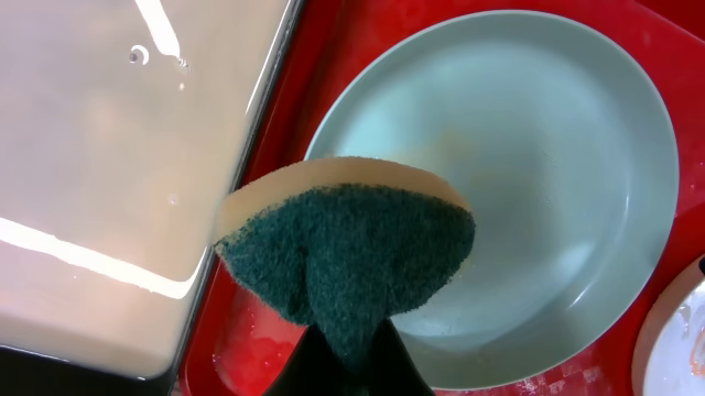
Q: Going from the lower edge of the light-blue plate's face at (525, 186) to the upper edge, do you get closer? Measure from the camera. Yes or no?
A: Yes.
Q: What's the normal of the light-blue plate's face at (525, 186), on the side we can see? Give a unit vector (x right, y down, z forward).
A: (0.06, 0.26, -0.96)
